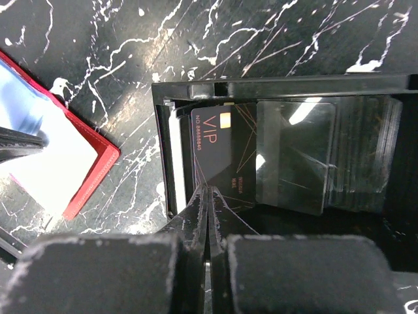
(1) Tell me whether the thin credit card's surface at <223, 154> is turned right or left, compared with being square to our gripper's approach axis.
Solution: right
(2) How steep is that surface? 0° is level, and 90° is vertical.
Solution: 41°
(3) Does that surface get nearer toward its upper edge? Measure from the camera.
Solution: yes
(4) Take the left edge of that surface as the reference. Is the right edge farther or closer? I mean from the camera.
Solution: farther
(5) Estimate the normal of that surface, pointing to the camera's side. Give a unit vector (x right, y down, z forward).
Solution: (0.52, 0.23, -0.82)
